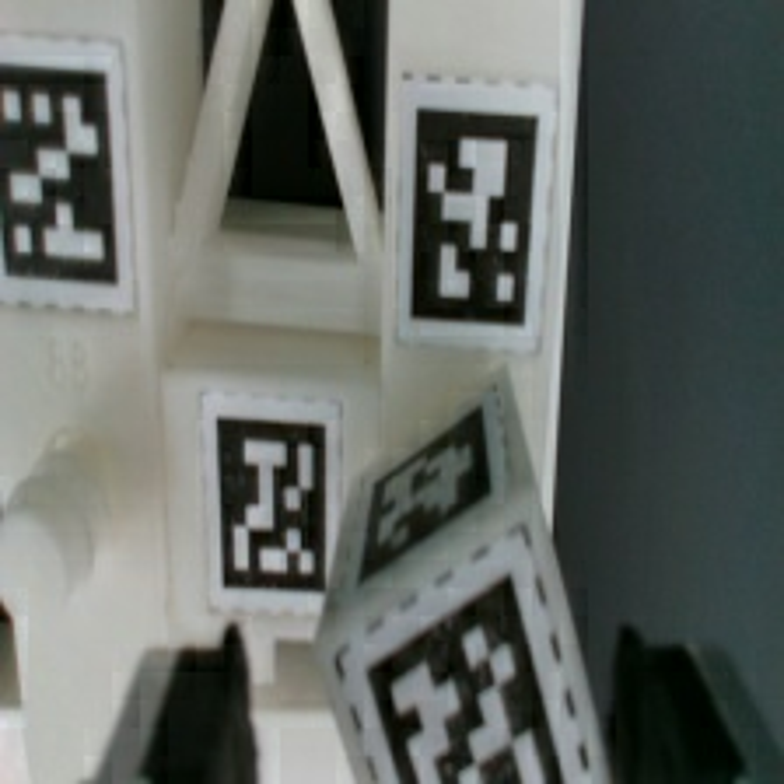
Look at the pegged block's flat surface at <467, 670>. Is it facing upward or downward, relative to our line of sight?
Downward
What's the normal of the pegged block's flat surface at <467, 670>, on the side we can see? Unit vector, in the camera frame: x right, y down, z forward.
[-0.03, 0.30, -0.95]
